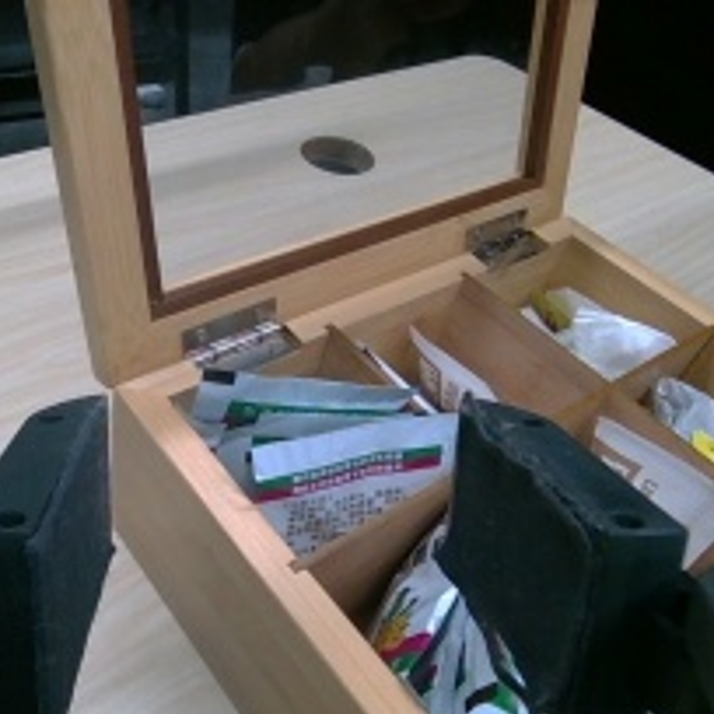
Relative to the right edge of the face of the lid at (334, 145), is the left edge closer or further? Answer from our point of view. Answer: closer
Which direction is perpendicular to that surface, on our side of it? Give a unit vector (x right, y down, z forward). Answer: x=0.68, y=0.22, z=-0.70
